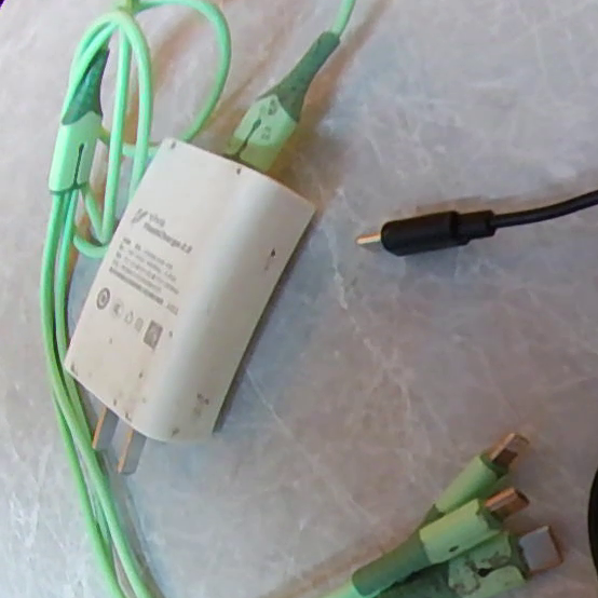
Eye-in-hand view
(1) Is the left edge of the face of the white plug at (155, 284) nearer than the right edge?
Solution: Nope.
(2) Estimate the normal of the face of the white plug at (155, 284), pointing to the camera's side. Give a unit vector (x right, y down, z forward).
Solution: [-0.50, -0.19, -0.84]
